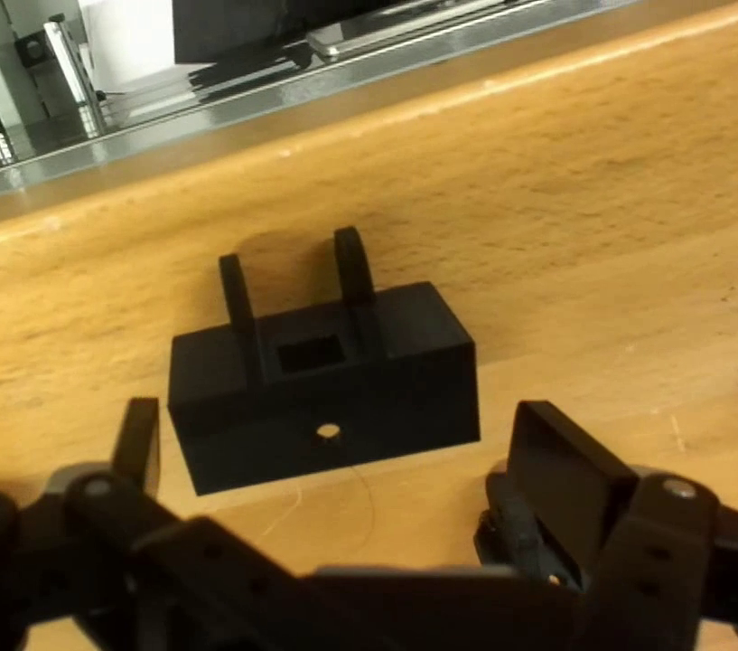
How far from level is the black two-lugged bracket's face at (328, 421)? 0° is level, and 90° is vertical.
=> 3°
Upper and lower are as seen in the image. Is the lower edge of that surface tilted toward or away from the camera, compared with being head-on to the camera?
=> away from the camera
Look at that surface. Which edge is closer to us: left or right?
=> the left edge
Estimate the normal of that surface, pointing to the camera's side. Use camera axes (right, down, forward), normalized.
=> [0.21, 0.43, -0.88]
